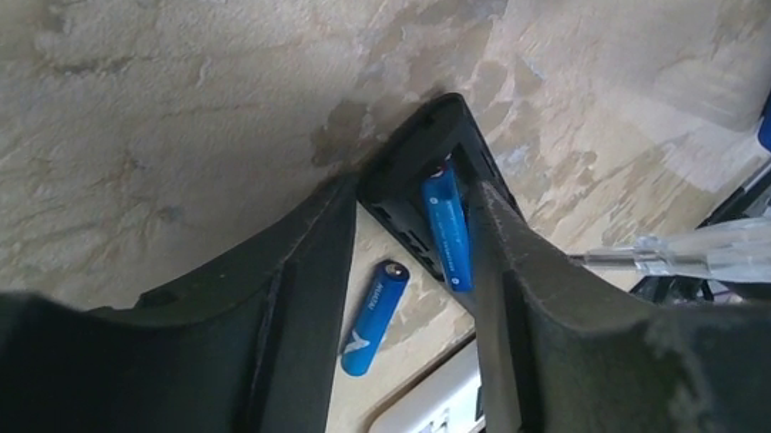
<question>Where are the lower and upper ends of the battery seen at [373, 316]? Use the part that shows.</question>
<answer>[349, 374] and [396, 262]</answer>
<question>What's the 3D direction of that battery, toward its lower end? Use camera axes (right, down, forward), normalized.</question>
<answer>x=-0.32, y=0.80, z=0.51</answer>
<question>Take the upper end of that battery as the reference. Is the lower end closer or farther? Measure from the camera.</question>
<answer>farther</answer>
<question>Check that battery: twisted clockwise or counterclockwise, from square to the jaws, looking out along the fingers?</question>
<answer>CW</answer>
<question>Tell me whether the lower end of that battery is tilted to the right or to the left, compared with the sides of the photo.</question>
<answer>left</answer>
